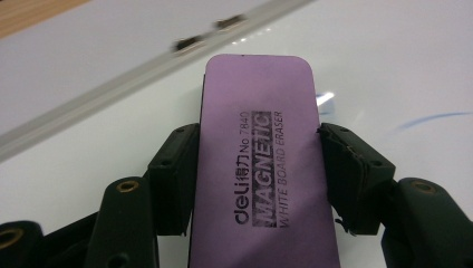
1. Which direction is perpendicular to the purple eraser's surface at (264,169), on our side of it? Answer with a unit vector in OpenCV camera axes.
(0.03, -0.42, -0.91)
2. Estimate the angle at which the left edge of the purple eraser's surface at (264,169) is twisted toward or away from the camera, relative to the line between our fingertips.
2° toward
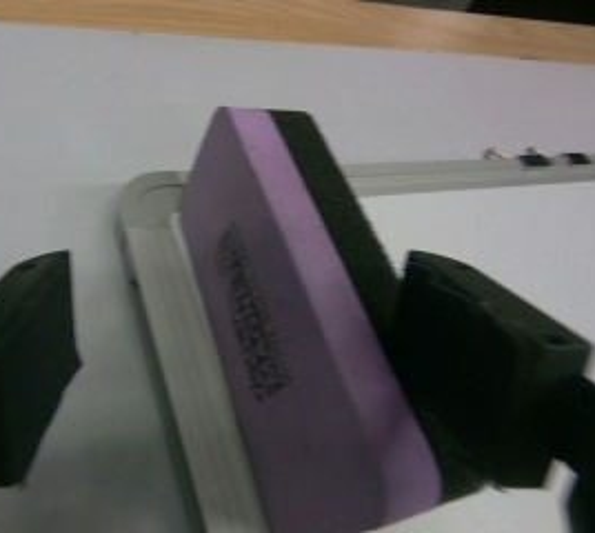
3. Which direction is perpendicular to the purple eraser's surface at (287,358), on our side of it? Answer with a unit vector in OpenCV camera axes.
(-0.81, 0.05, -0.59)
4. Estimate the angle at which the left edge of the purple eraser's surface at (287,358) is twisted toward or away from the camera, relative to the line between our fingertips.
66° away
